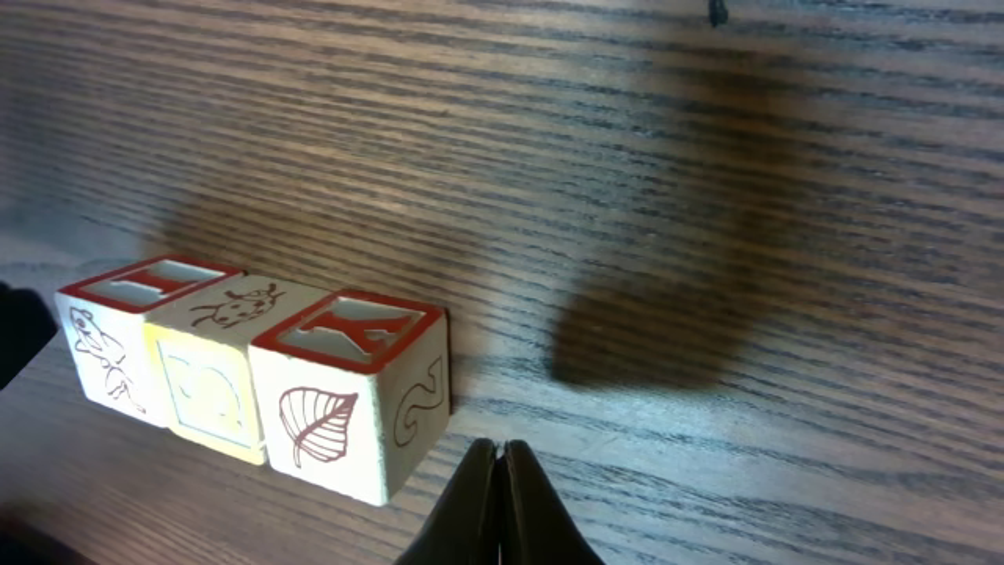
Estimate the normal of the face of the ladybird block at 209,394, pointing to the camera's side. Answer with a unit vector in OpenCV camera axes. (-0.36, 0.33, -0.87)
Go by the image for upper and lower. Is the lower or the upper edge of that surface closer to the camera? upper
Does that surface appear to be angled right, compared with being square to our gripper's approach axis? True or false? false
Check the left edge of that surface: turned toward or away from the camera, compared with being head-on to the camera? away
